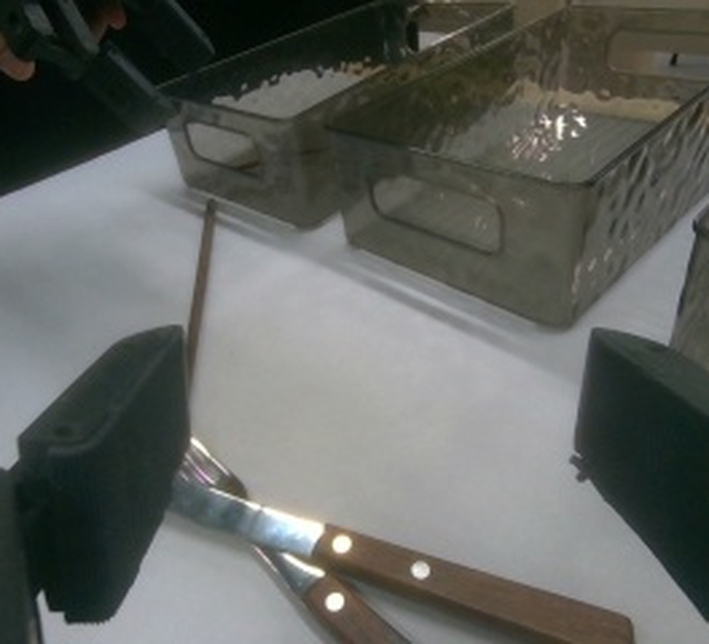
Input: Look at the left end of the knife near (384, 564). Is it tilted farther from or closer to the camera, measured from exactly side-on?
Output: Farther
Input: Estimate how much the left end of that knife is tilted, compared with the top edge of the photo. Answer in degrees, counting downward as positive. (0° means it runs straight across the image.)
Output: -17
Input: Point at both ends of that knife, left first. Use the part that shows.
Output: (169, 497) and (632, 639)
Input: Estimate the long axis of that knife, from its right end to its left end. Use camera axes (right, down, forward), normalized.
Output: [-0.90, -0.10, 0.42]
